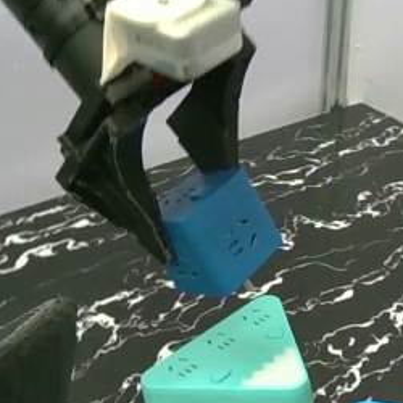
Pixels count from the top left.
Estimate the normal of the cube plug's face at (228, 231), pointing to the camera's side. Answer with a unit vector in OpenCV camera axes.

[0.54, -0.05, -0.84]

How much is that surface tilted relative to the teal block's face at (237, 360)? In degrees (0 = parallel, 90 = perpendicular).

72°

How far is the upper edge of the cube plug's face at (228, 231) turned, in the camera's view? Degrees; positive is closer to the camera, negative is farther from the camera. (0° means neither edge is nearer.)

-1

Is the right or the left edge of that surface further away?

right

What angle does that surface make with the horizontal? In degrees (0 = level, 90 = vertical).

62°

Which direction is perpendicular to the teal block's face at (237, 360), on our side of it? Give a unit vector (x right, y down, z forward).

[-0.17, -0.90, -0.41]

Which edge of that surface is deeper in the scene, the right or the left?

left

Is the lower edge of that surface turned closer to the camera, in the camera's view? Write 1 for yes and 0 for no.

1

